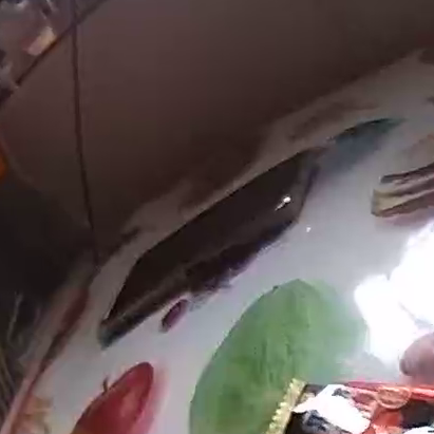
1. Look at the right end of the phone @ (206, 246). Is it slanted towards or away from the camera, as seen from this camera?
towards
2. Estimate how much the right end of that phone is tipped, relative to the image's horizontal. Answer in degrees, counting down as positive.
-36
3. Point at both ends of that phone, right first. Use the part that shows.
(324, 168) and (95, 334)
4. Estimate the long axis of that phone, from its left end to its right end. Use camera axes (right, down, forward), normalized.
[0.74, -0.50, -0.44]
